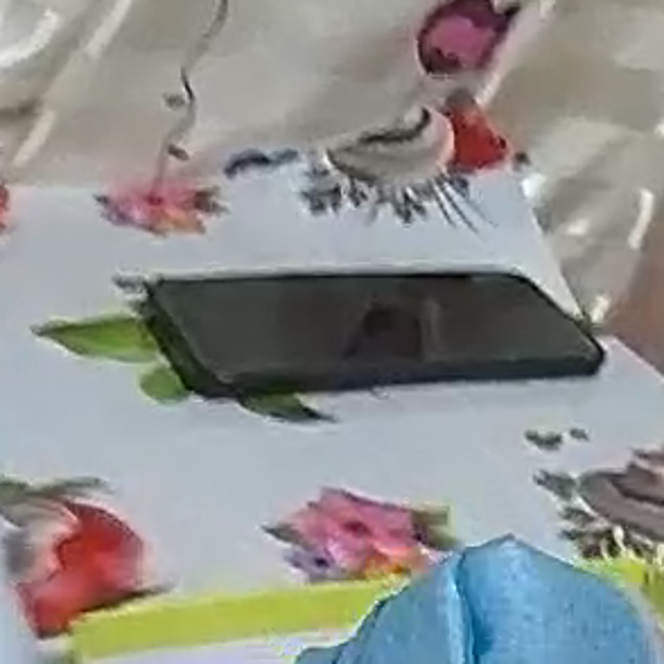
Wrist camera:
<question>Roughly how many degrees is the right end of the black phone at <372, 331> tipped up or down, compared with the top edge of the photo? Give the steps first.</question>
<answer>Ends: right <604, 330>; left <141, 340>
Result: Up by 1°</answer>
